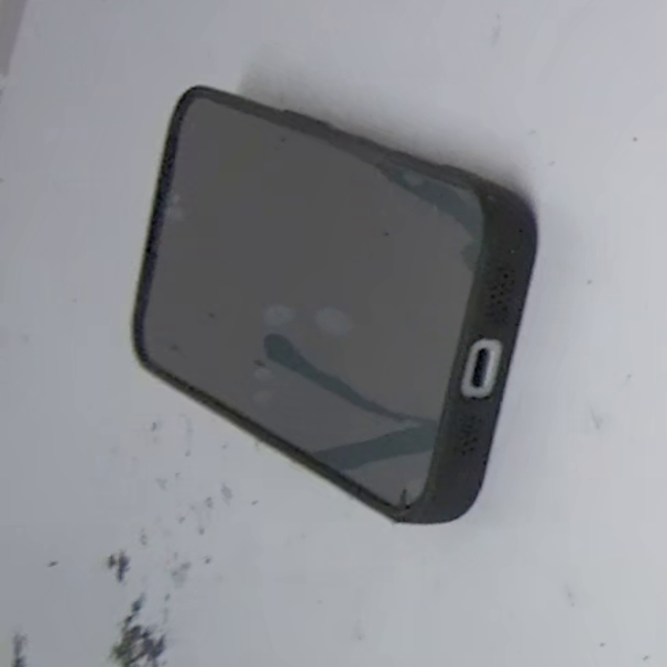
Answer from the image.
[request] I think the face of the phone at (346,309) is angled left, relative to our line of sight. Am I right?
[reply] yep
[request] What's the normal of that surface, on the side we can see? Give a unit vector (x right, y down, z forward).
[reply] (-0.92, -0.08, -0.38)
